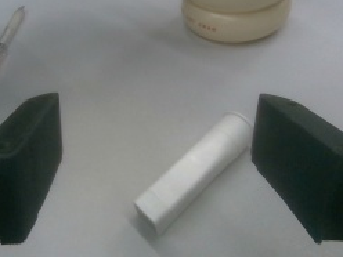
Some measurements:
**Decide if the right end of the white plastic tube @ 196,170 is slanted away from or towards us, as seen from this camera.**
Away.

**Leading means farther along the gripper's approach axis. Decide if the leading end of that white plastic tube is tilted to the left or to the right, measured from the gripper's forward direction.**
Right.

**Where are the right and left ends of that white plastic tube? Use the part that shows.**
247,120 and 145,221

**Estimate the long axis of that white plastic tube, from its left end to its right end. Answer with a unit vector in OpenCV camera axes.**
(0.69, -0.61, 0.38)

